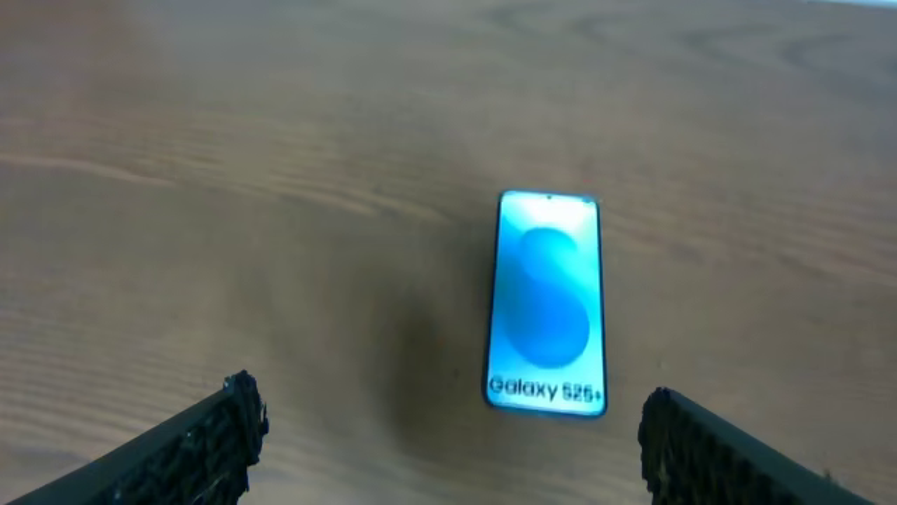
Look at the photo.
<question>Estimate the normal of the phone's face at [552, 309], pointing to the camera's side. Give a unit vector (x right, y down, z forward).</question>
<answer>(0.00, -0.46, -0.89)</answer>
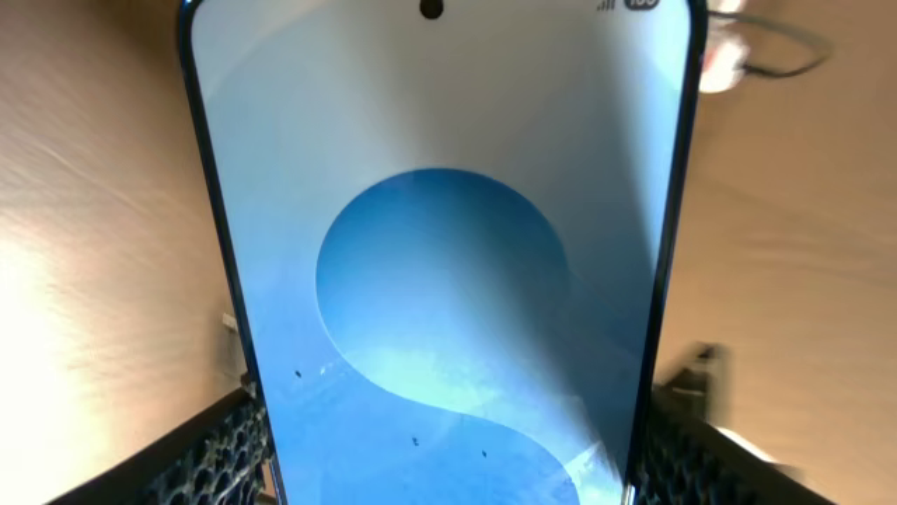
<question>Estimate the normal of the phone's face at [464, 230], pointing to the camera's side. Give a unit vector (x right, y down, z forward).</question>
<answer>(-0.07, 0.33, -0.94)</answer>
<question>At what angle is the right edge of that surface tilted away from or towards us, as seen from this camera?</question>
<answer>Towards by 2°.</answer>
